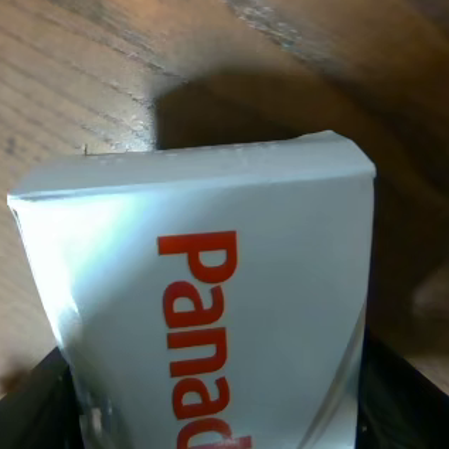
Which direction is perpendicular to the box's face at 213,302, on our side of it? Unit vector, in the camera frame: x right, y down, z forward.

x=0.08, y=0.35, z=-0.93

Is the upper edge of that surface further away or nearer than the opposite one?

Nearer

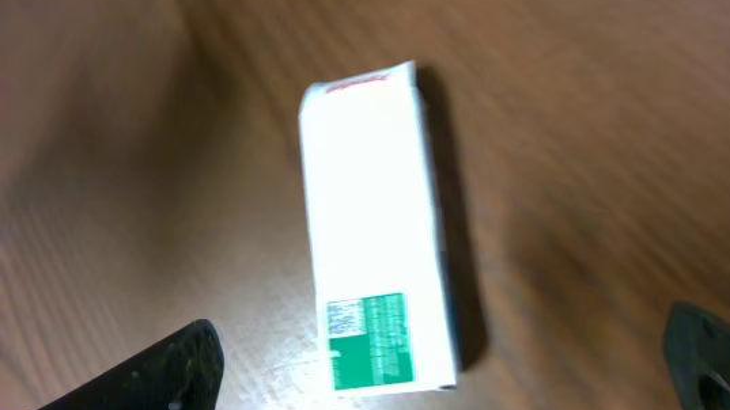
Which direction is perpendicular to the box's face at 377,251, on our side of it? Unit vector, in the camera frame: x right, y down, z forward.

x=-0.36, y=-0.16, z=-0.92

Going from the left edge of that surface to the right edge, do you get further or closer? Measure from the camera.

Closer

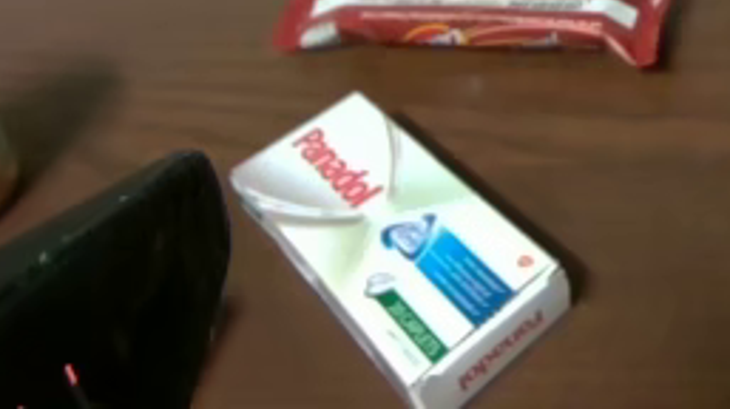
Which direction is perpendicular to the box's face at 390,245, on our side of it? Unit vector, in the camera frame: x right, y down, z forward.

x=-0.32, y=-0.65, z=-0.69

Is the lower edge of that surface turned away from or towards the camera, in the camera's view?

Towards

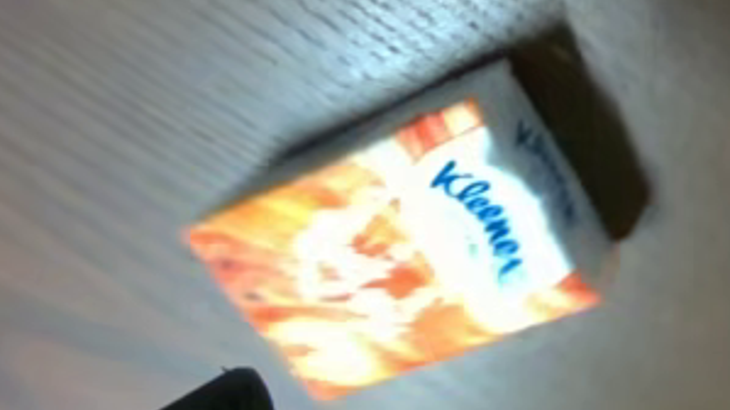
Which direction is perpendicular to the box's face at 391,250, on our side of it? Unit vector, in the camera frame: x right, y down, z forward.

x=-0.38, y=0.47, z=-0.79

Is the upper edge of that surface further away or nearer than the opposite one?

Nearer

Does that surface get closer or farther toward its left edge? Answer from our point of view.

Farther

